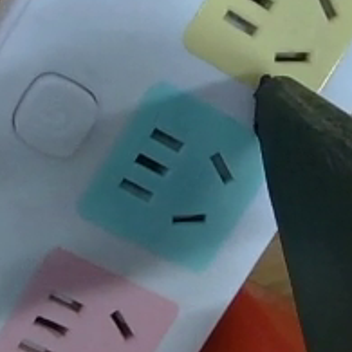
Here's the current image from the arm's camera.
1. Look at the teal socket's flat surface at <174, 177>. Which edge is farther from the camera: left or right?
right
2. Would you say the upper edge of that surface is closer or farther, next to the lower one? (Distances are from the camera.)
closer
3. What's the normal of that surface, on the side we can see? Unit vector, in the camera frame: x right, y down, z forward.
x=0.27, y=0.38, z=-0.89
